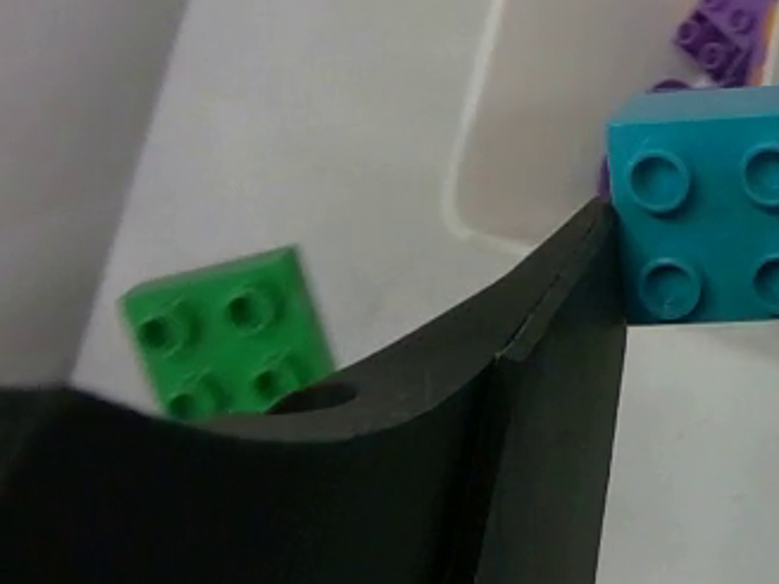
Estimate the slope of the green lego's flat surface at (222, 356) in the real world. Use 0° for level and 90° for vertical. 51°.
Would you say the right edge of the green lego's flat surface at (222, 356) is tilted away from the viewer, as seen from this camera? No.
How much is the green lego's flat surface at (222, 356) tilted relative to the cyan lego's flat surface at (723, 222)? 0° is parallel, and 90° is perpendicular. 19°.
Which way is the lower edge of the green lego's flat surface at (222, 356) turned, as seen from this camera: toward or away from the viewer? Away.
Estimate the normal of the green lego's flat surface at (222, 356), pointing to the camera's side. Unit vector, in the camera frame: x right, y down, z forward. [-0.10, 0.18, -0.98]
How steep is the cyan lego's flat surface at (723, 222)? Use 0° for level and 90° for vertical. 40°.
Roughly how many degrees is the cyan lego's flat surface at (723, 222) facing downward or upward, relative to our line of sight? 17° down.
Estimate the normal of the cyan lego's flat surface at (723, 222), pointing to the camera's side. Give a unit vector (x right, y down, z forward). [-0.37, 0.34, -0.86]
